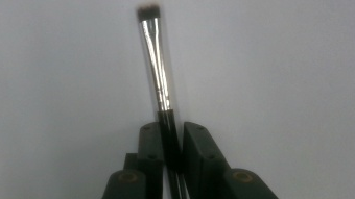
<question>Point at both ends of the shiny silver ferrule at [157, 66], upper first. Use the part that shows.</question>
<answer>[149, 19] and [165, 110]</answer>
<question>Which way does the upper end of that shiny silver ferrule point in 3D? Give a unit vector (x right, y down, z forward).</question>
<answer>x=-0.17, y=-0.98, z=-0.06</answer>
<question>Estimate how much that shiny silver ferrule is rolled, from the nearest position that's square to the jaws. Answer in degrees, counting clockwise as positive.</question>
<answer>-11</answer>
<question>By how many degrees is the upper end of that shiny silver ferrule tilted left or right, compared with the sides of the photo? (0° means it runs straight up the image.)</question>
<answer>Left by 10°.</answer>
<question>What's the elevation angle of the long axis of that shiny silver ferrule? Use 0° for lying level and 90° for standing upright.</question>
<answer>0°.</answer>
